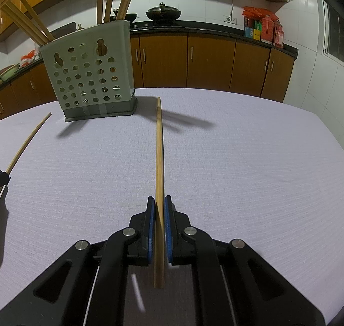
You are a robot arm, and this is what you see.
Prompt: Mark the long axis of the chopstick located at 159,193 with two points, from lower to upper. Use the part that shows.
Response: 159,288 and 159,97

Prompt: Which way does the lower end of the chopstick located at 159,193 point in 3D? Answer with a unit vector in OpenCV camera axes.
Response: (0.05, 0.75, -0.65)

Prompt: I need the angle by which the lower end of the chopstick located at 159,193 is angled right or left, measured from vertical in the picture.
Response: 0°

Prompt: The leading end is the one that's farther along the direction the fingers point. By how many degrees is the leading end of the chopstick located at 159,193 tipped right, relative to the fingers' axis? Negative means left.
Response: 0

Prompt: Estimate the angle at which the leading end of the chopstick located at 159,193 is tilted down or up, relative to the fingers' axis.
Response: up by 34°

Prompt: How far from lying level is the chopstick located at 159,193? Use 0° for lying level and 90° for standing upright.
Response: 1°

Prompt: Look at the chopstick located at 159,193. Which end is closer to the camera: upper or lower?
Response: lower

